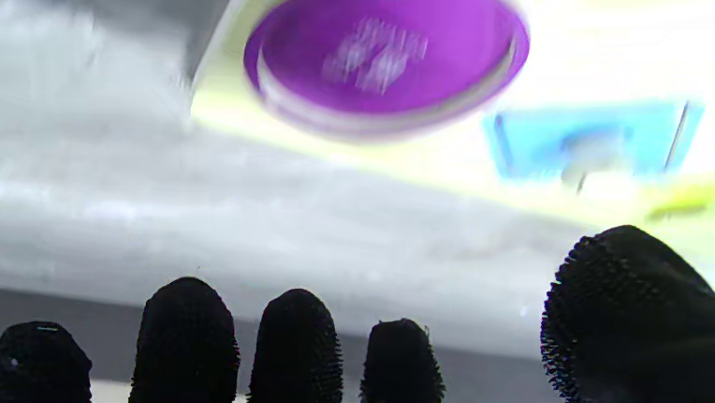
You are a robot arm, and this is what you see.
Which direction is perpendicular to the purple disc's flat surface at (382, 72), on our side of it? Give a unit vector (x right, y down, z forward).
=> [-0.02, 0.93, -0.38]
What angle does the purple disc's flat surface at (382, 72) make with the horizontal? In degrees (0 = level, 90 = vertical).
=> 1°
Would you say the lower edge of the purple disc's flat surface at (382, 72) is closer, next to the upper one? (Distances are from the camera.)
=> No
